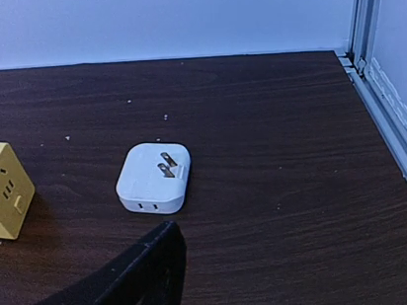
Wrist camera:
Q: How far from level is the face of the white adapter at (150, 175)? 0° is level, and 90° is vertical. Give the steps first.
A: Normal (right, down, forward): (-0.13, -0.69, -0.71)
Up: (-0.14, -0.71, -0.69)
Result: 2°.
